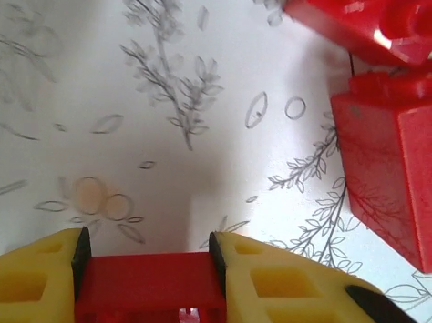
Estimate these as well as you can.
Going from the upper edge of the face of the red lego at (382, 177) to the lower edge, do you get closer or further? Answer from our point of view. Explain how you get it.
Normal (right, down, forward): [-0.97, 0.24, -0.07]
Result: further
